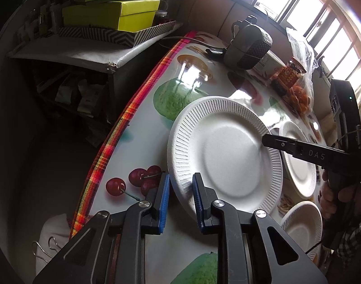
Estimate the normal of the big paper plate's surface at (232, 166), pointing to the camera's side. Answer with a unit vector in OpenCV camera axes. (0.28, -0.39, -0.88)
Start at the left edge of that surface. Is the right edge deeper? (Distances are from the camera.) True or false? true
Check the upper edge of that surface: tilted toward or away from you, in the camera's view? away from me
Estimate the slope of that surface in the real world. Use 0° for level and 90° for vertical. 3 degrees
